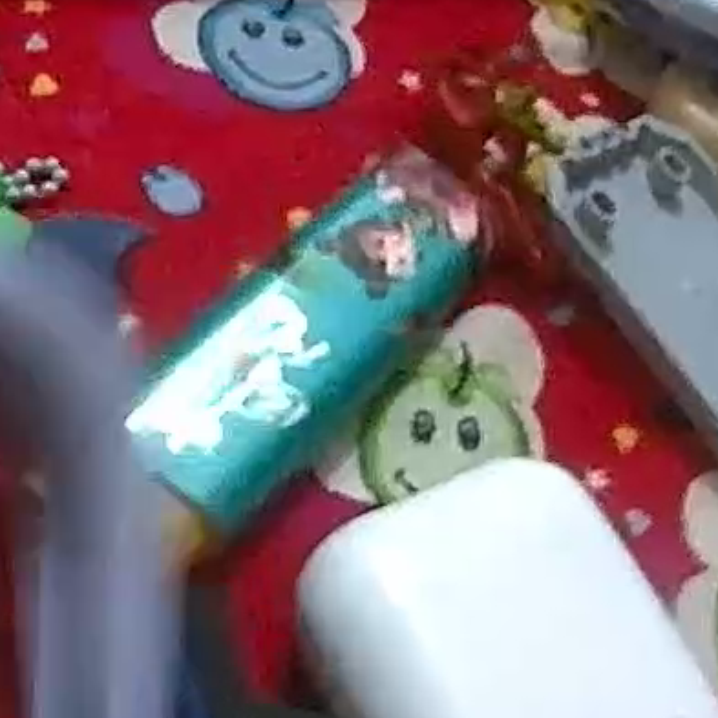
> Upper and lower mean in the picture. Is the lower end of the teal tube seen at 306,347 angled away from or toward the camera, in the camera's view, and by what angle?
35° toward
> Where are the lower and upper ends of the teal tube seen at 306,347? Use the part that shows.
154,511 and 455,181
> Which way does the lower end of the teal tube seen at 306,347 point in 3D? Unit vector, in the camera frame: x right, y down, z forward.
[-0.54, 0.62, -0.57]
